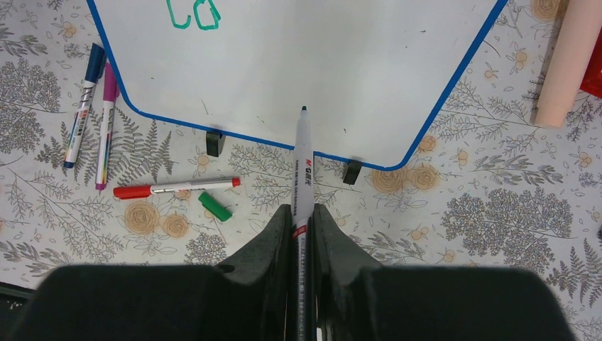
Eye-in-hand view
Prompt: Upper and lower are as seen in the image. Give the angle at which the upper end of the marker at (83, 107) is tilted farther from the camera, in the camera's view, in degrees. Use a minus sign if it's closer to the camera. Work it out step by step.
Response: Ends: upper (100, 46); lower (67, 168)
Axis, lower to upper (right, down, forward): [0.29, -0.96, -0.03]
Result: -2

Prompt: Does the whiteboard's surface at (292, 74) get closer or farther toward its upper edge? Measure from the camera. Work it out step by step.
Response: Normal (right, down, forward): [-0.17, 0.74, -0.65]
Result: Closer

